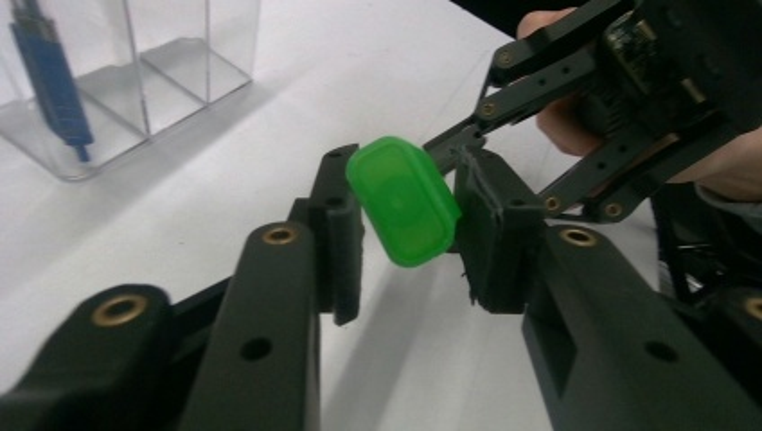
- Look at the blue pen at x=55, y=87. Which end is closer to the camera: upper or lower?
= upper
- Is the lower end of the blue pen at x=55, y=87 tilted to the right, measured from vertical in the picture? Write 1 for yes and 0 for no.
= 1
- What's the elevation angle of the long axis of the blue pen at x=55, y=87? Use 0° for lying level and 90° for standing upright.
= 85°
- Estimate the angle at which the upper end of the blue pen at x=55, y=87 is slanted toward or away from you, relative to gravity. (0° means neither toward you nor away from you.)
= toward by 5°
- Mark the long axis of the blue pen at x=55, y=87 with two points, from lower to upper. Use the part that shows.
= x=83, y=162 and x=21, y=0
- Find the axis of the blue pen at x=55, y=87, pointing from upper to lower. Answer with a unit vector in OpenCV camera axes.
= (-0.37, 0.50, 0.78)
